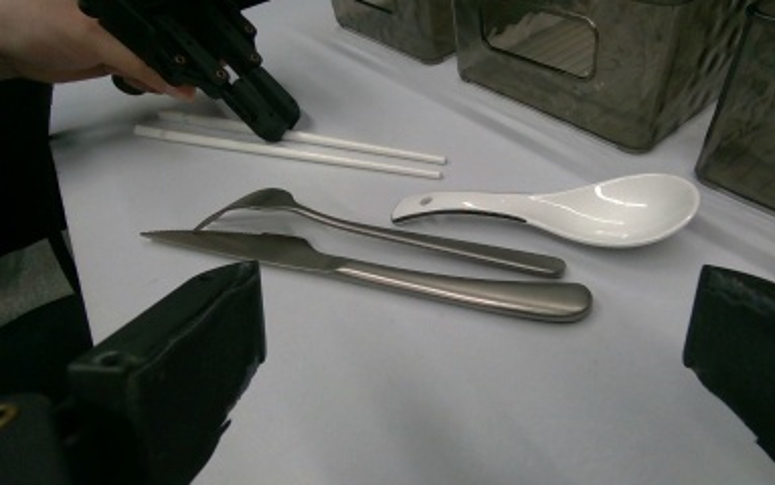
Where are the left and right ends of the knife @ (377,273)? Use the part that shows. (144,226) and (589,315)
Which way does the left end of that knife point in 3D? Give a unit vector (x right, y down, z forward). [-0.88, -0.15, 0.44]
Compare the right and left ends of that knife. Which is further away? left
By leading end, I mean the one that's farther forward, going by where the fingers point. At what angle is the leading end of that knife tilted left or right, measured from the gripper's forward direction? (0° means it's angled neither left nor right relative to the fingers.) left by 67°
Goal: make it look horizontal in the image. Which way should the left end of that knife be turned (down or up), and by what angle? turn it down by 11°
